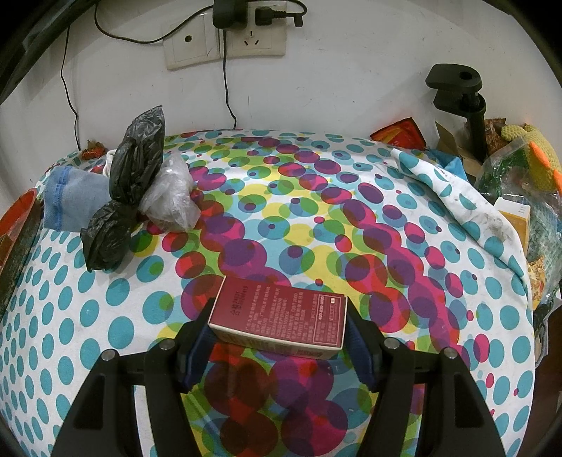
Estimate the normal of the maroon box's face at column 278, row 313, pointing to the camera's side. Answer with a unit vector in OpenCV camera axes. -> x=0.00, y=-0.67, z=-0.74
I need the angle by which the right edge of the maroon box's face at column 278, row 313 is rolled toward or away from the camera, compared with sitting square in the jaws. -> 1 degree toward
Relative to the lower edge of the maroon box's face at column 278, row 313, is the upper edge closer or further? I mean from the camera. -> Further
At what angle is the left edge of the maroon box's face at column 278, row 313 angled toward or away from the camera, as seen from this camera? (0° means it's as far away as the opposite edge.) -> 1 degree away
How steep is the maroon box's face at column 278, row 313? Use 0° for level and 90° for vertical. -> 0 degrees
